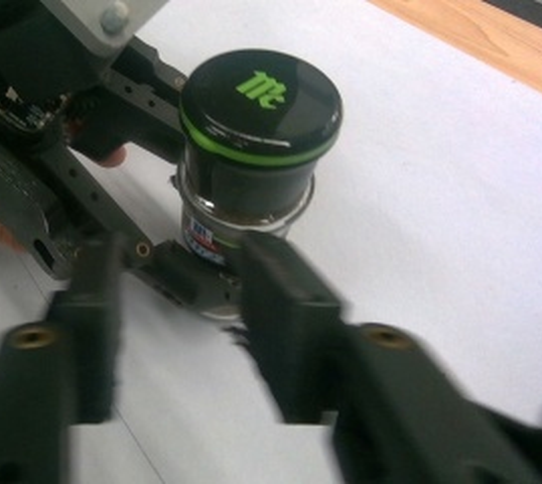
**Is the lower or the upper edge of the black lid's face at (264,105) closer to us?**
The lower edge

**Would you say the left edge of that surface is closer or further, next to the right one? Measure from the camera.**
Closer

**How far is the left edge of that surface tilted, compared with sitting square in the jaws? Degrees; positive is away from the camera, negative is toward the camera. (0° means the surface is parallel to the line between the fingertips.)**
3

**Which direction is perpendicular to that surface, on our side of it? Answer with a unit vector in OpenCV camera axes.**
x=0.21, y=-0.50, z=-0.84

